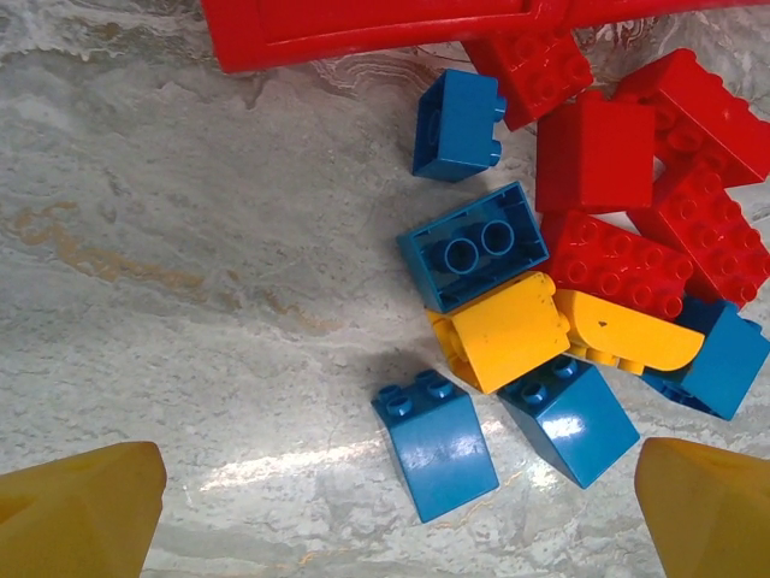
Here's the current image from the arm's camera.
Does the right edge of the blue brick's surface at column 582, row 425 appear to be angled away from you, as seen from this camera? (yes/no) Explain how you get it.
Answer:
Normal (right, down, forward): (0.19, 0.07, -0.98)
Result: Yes.
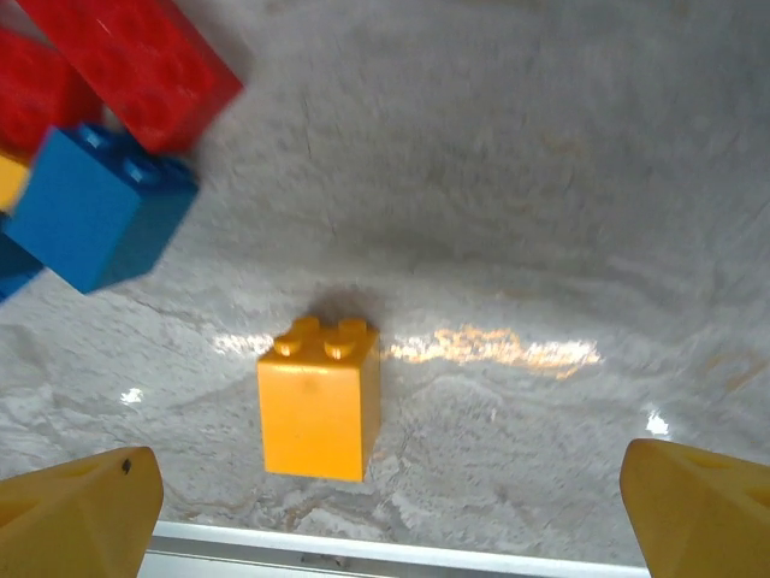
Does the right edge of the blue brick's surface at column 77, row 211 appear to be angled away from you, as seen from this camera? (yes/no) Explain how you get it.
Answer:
Normal (right, down, forward): (-0.16, 0.25, -0.96)
Result: No.
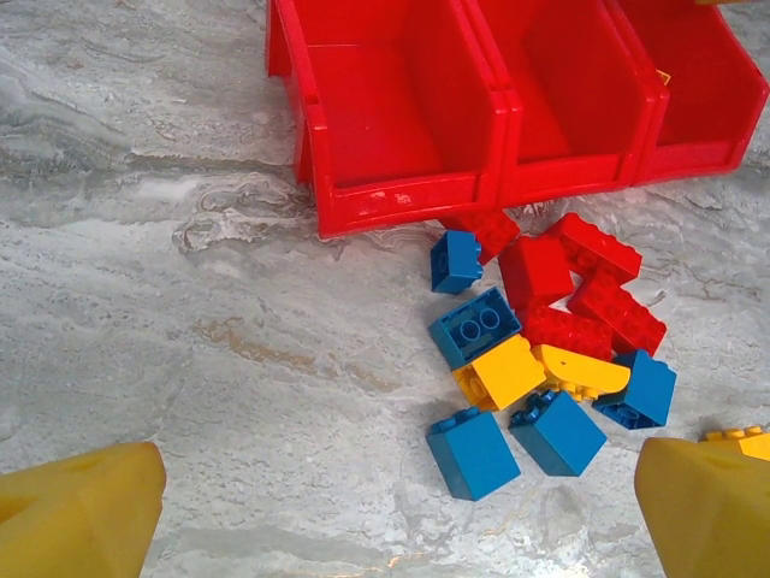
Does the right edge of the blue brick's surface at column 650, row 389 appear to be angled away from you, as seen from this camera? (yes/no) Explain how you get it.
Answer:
Normal (right, down, forward): (0.24, -0.34, -0.91)
Result: Yes.
